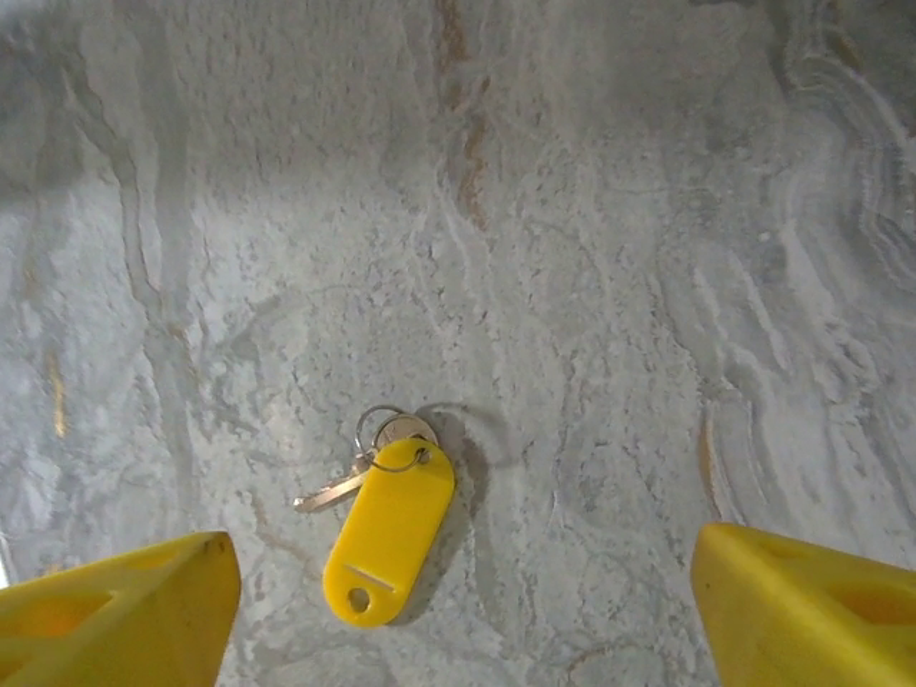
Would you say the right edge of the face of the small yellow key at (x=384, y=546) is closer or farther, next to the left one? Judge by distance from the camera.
Closer
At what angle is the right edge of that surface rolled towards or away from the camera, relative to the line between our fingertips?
5 degrees towards
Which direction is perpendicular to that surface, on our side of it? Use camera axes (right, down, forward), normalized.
x=-0.10, y=-0.13, z=-0.99
